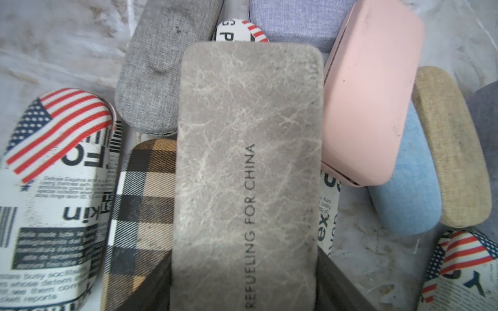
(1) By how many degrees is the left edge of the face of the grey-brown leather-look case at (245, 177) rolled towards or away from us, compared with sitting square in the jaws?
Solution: 3° towards us
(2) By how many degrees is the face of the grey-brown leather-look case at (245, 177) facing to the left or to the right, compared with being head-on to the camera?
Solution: 2° to the right
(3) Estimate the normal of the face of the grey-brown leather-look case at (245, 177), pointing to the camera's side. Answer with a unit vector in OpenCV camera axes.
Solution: [0.06, -0.07, -1.00]
